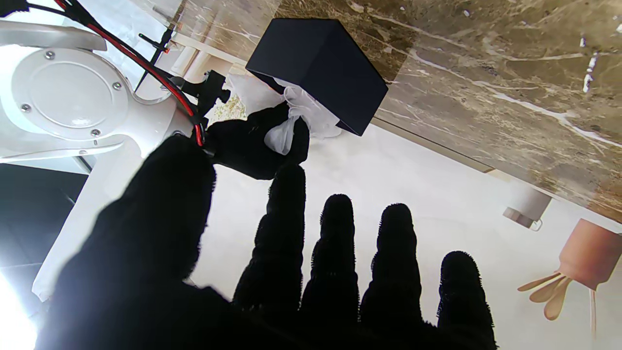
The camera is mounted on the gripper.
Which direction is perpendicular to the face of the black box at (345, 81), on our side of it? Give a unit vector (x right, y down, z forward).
x=0.64, y=0.37, z=-0.68
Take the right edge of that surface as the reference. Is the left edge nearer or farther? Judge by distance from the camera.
Nearer.
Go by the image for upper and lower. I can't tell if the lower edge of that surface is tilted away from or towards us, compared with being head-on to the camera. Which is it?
Away from us.
